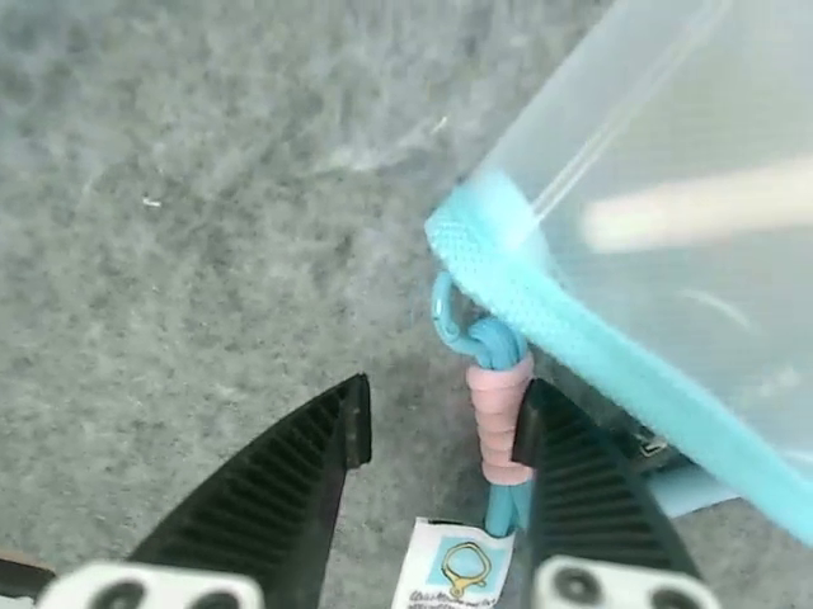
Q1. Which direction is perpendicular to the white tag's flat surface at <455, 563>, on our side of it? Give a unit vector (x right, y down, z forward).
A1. (-0.11, 0.33, -0.94)

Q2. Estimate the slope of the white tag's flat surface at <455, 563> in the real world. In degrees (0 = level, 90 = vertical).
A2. 9 degrees

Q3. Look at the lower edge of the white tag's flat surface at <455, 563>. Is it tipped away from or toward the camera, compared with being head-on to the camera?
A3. away

